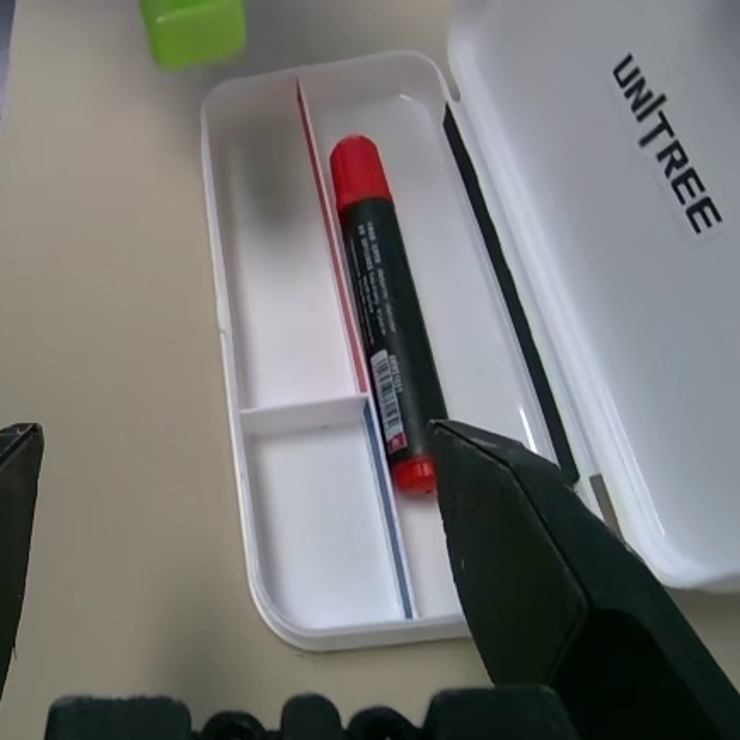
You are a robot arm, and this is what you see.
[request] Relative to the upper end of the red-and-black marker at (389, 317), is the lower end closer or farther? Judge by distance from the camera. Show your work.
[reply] Ends: lower (422, 493); upper (353, 135)
Axis, upper to lower (right, down, forward): [0.15, 0.87, -0.47]
Result: closer
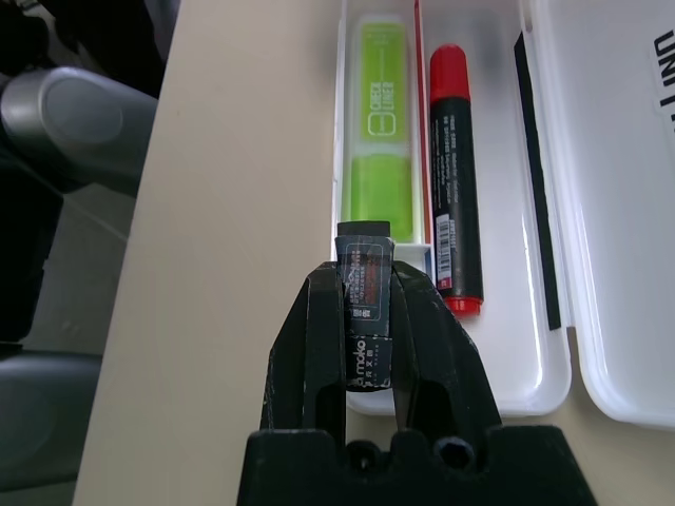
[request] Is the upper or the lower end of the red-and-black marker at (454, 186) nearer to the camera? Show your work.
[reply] Ends: upper (447, 45); lower (459, 316)
Axis, lower to upper (right, down, forward): [0.04, -0.96, 0.28]
Result: lower
